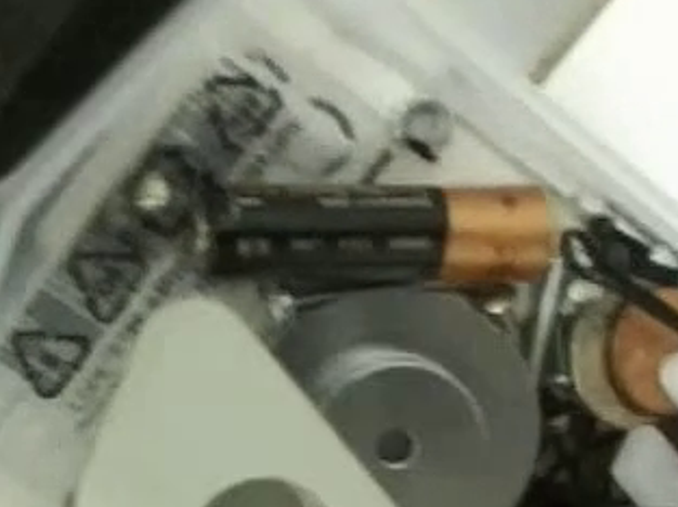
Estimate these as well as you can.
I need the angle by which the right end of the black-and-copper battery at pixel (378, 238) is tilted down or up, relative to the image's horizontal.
1 degree down.

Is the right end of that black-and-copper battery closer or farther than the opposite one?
Farther.

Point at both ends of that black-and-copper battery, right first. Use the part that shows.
(559, 241) and (208, 234)

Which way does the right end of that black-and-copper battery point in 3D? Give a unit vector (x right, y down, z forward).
(0.96, 0.04, 0.28)

